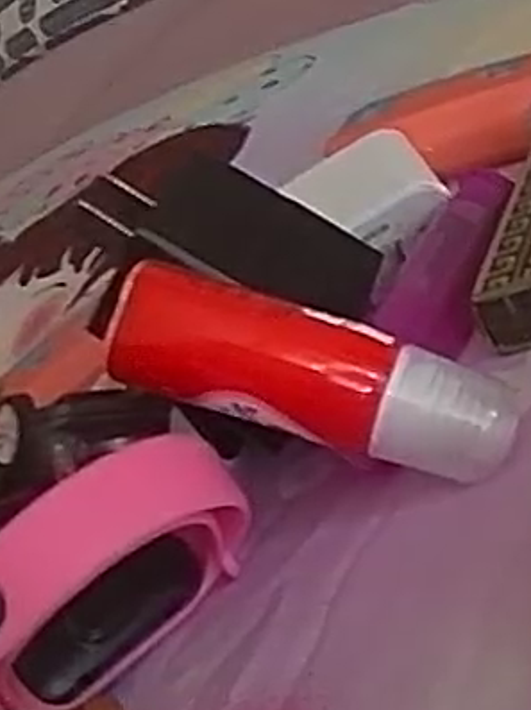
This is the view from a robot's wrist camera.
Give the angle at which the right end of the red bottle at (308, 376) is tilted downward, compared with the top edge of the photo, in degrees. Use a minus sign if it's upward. 19
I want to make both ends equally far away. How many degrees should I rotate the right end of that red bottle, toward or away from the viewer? turn it 7° away from the viewer
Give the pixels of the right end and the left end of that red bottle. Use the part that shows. (508, 448) and (112, 308)
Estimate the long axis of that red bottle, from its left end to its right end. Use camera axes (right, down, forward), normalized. [0.93, 0.34, -0.16]
